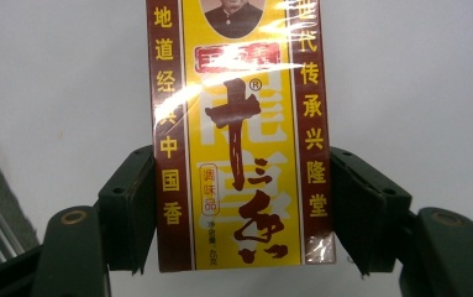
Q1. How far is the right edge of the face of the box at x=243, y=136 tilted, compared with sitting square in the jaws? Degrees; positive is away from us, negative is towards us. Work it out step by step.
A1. Normal (right, down, forward): x=0.08, y=-0.06, z=-0.99
Line between the fingertips: x=1.00, y=0.00, z=0.09
Result: -1

